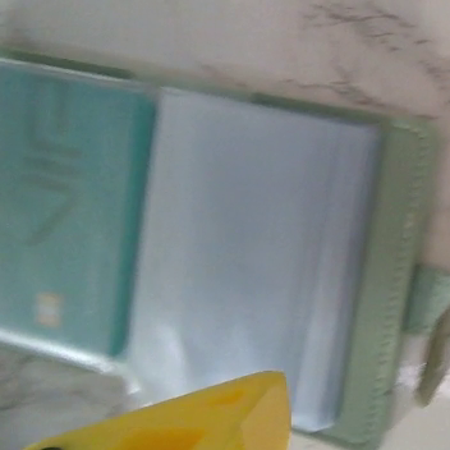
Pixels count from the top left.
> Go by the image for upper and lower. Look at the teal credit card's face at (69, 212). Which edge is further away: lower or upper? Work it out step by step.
Normal (right, down, forward): x=-0.50, y=0.15, z=-0.85
Result: the lower edge
